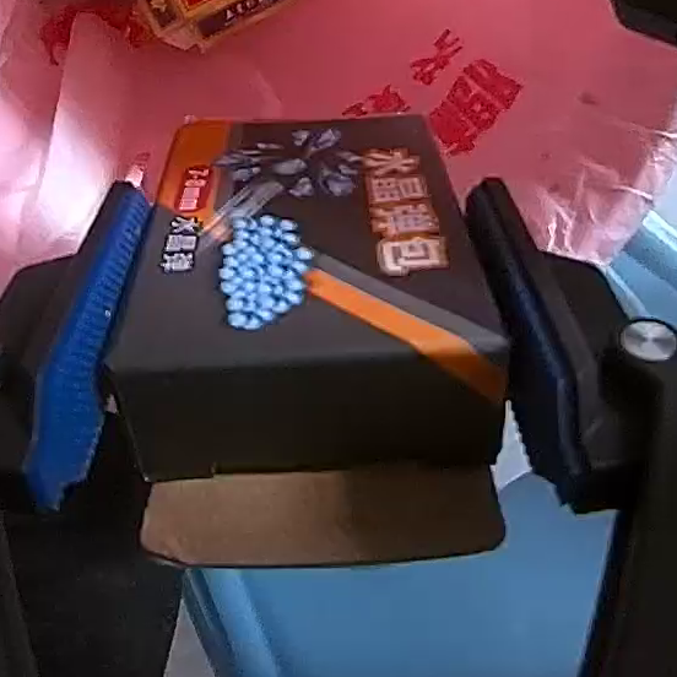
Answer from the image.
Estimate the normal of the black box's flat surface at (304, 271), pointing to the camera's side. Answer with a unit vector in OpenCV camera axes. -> (-0.05, -0.74, -0.67)
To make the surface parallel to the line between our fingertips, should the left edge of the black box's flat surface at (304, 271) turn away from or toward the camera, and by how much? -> turn it toward the camera by 4°
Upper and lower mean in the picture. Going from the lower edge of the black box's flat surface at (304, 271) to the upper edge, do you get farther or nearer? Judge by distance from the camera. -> farther
